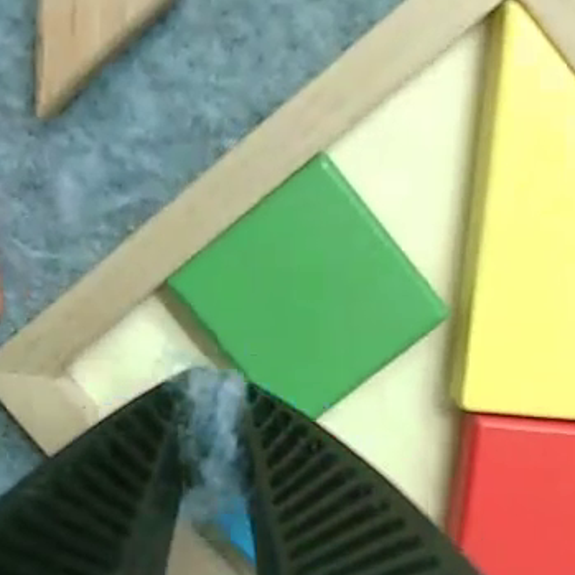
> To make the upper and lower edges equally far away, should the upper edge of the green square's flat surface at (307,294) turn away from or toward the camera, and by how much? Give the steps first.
Normal (right, down, forward): x=0.00, y=0.18, z=-0.98
Result: turn it away from the camera by 11 deg
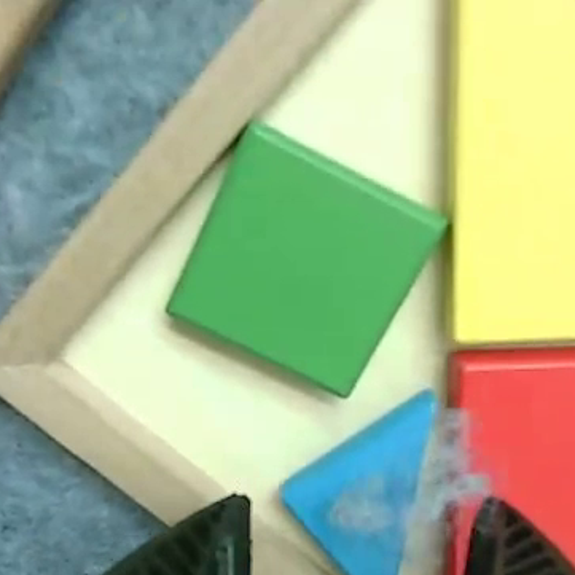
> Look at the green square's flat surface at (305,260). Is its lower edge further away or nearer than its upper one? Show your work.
Normal (right, down, forward): x=-0.06, y=0.21, z=-0.98
Result: further away
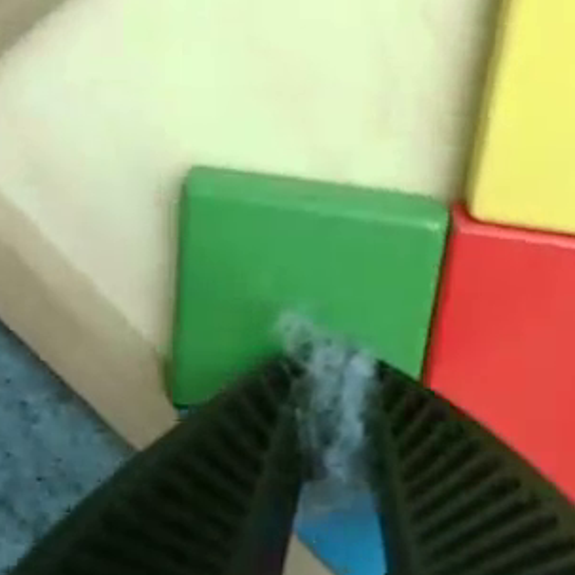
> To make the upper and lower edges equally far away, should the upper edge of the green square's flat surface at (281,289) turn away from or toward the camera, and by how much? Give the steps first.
Normal (right, down, forward): x=-0.16, y=0.53, z=-0.83
Result: turn it away from the camera by 33 deg
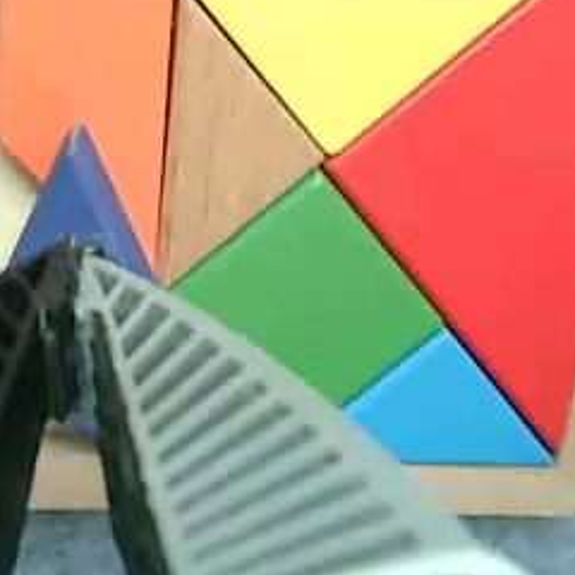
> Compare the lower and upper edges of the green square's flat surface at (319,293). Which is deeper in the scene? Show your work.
Normal (right, down, forward): x=0.26, y=0.39, z=-0.88
Result: the lower edge
